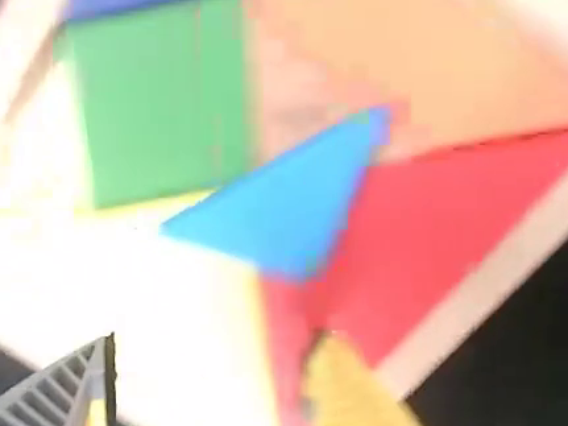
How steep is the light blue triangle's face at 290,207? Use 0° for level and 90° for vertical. 1°
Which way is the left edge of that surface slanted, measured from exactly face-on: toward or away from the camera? Toward
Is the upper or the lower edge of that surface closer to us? Upper
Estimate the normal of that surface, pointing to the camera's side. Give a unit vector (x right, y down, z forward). (0.16, 0.26, -0.95)
